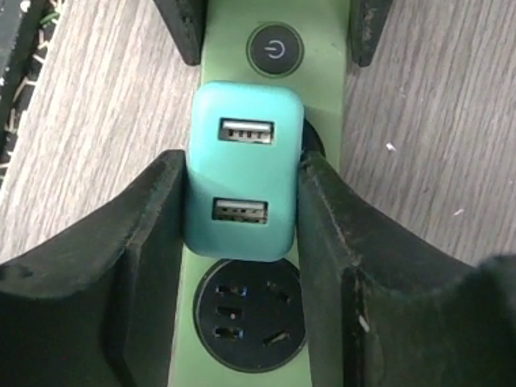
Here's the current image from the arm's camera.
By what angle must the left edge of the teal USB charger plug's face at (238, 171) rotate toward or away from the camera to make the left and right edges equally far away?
0°
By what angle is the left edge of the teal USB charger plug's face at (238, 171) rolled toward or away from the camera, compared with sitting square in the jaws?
1° toward
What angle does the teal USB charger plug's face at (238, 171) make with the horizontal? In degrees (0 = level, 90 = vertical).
3°
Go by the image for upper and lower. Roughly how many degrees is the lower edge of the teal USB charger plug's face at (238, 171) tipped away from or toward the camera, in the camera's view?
2° away
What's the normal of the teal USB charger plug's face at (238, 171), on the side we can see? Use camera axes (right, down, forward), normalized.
(0.03, 0.07, -1.00)
